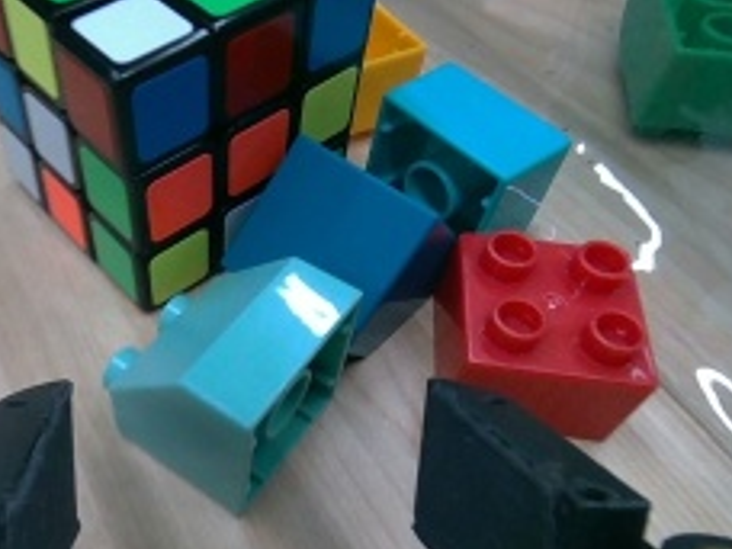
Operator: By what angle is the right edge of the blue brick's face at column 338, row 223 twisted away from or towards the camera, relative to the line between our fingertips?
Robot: 31° towards
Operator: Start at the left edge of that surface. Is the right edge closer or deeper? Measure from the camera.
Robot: closer
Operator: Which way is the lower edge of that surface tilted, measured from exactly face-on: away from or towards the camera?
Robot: towards
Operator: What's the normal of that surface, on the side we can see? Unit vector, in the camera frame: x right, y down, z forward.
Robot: [-0.28, -0.12, -0.95]
